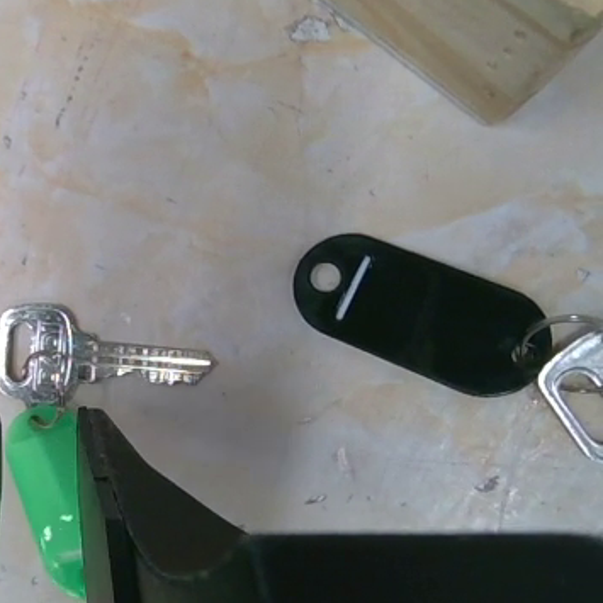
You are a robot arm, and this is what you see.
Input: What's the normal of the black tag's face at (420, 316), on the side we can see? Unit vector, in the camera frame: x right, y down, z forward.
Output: x=-0.05, y=-0.04, z=-1.00
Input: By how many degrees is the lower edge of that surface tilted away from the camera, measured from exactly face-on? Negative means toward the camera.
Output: -1
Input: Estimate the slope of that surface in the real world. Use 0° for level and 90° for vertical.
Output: 3 deg
